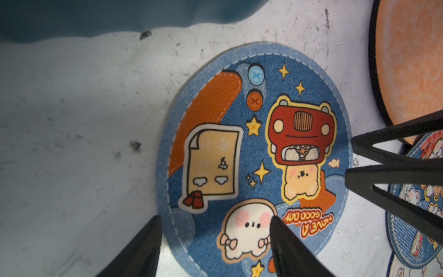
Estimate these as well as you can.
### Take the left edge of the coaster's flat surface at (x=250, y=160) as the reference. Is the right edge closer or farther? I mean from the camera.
Farther

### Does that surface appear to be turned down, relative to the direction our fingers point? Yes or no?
No

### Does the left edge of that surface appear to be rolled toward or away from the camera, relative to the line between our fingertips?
Toward

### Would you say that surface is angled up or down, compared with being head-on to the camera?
Down

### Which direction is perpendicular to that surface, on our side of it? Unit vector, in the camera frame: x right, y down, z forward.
(0.35, 0.07, -0.94)

